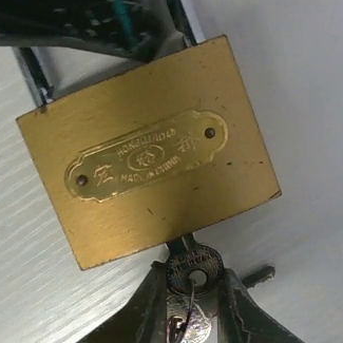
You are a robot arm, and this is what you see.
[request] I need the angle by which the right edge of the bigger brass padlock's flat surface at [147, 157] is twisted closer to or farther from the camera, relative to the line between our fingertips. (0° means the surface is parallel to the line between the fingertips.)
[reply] farther by 4 degrees
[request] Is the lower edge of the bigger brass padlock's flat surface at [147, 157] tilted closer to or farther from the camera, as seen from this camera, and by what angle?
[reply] farther by 5 degrees
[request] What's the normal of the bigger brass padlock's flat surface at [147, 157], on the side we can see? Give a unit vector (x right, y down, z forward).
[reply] (0.02, 0.12, -0.99)
